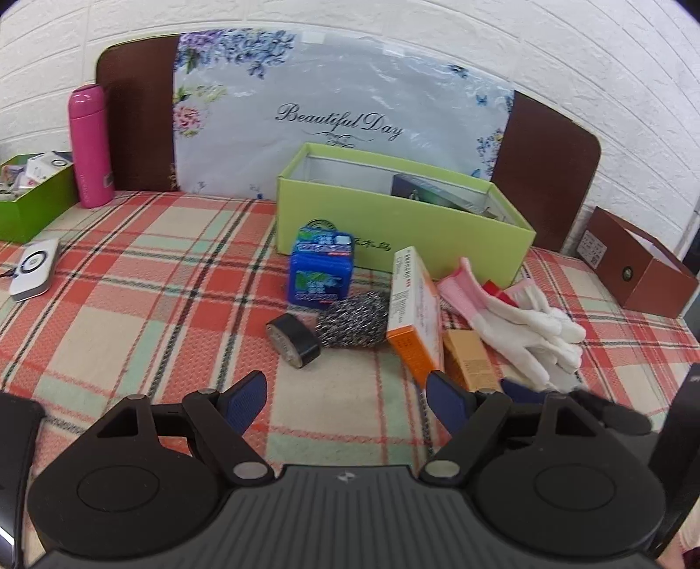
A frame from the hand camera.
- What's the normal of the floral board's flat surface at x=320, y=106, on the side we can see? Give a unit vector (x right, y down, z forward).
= [0.03, 0.60, -0.80]
